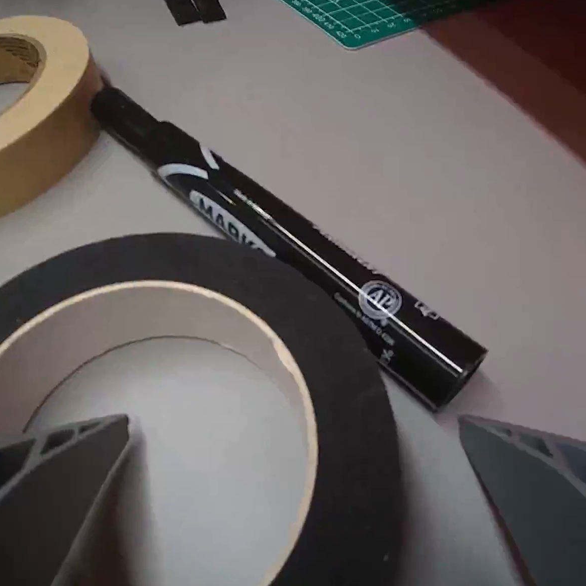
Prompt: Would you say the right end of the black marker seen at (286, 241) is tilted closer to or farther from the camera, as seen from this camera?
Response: closer to the camera

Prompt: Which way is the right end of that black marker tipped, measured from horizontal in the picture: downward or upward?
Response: downward

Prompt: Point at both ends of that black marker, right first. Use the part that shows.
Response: (468, 379) and (94, 97)

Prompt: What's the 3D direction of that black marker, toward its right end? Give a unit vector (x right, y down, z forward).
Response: [0.70, 0.57, -0.43]

